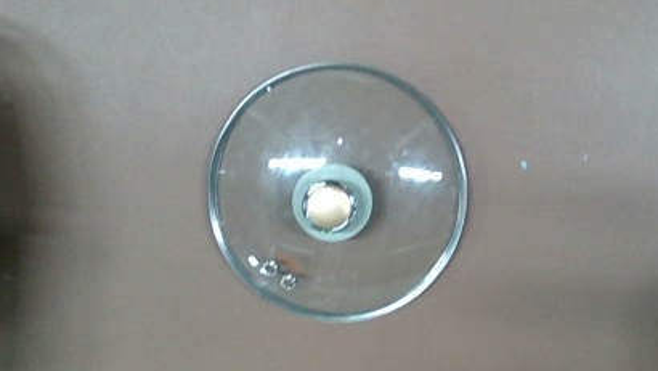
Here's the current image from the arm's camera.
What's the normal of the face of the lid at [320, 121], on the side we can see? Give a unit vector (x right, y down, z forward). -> (-0.10, 0.10, -0.99)
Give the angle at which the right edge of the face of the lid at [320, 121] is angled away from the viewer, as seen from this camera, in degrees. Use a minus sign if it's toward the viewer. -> -7
